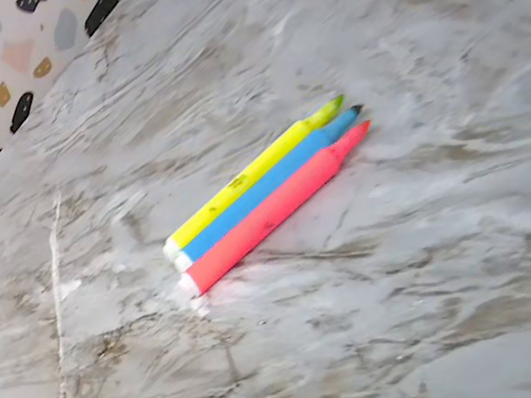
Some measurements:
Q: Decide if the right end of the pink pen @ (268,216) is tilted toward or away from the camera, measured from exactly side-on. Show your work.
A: Ends: right (370,122); left (183,292)
Axis, left to right (right, down, forward): [0.69, -0.59, 0.42]
Result: Away
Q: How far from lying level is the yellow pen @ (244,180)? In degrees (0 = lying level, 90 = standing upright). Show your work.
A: Ends: right (341,94); left (164,252)
Axis, left to right (right, down, forward): [0.71, -0.57, 0.41]
Up: [-0.32, -0.76, -0.56]
Result: 1 degree
